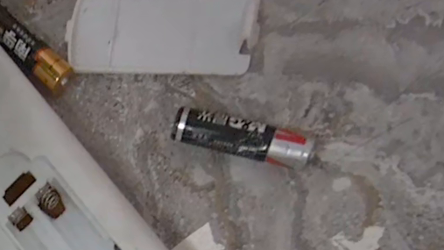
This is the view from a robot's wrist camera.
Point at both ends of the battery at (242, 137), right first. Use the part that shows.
(314, 154) and (175, 122)
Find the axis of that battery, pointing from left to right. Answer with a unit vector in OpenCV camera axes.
(0.96, 0.27, -0.03)
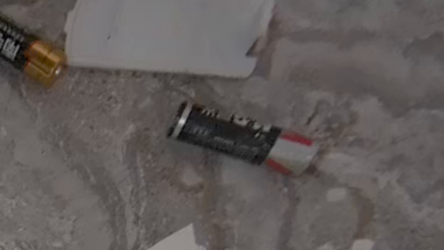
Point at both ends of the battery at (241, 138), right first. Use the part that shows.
(313, 159) and (174, 118)
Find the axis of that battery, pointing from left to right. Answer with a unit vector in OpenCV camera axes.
(0.91, 0.40, 0.09)
